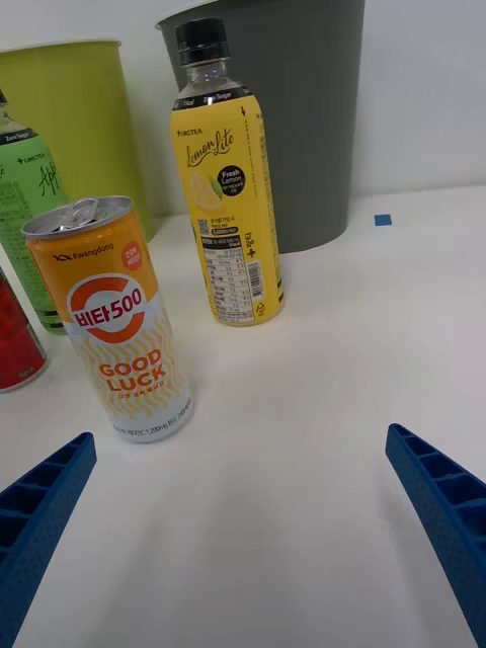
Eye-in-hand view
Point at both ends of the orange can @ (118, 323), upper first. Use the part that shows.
(74, 201) and (160, 437)

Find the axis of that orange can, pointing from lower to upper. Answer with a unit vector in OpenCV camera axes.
[-0.14, -0.84, -0.53]

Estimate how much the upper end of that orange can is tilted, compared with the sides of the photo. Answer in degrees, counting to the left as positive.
20

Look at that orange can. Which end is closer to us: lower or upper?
The upper end.

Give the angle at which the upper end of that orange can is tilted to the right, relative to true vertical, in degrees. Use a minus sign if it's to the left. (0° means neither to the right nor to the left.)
1

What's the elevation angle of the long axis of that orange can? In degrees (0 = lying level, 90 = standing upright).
89 degrees.

